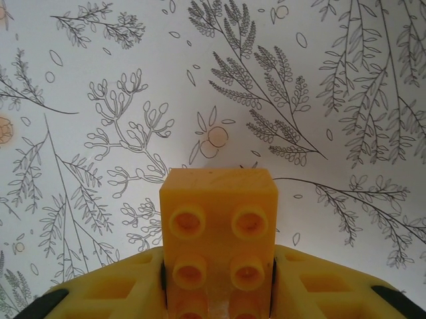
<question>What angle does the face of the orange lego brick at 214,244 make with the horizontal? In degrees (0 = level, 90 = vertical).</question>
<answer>13 degrees.</answer>
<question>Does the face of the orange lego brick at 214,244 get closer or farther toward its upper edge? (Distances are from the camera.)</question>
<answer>Closer.</answer>
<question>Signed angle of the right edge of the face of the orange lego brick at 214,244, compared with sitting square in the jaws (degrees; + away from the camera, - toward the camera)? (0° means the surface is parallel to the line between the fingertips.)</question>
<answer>-1</answer>
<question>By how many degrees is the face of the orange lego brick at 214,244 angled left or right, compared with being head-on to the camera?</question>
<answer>1 degree left.</answer>
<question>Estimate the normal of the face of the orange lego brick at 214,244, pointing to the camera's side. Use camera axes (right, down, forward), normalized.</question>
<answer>x=-0.02, y=0.25, z=-0.97</answer>
